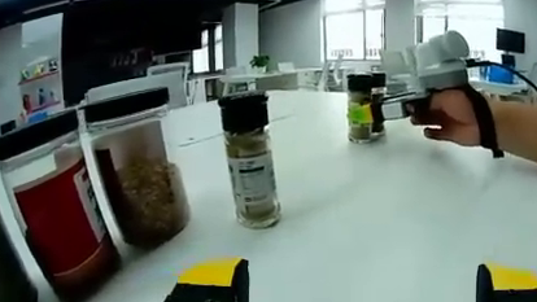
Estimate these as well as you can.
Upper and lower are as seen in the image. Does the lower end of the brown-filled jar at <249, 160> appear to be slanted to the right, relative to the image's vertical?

Yes

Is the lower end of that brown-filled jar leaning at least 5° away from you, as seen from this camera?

Yes

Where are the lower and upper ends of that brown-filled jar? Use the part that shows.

<261, 228> and <241, 92>

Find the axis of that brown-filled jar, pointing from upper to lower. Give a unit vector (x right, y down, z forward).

[0.11, 0.95, 0.28]

